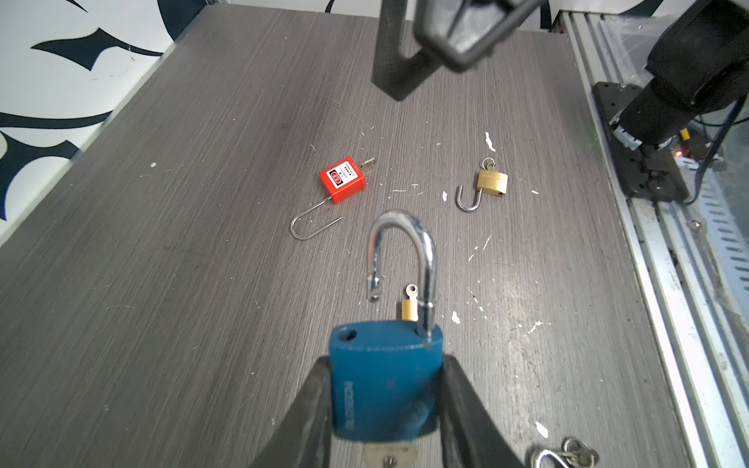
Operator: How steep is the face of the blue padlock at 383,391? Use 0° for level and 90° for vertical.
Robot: 37°.
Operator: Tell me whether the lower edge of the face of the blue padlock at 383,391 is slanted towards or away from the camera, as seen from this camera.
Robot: Away.
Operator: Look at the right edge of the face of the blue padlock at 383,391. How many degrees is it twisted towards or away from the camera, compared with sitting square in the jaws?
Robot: 1° towards.
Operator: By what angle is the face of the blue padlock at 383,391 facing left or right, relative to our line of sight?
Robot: 0°.
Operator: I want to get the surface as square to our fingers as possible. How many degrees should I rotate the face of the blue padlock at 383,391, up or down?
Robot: Turn it 18° down.
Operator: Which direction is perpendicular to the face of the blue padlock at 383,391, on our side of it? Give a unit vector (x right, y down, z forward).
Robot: [-0.04, 0.19, -0.98]
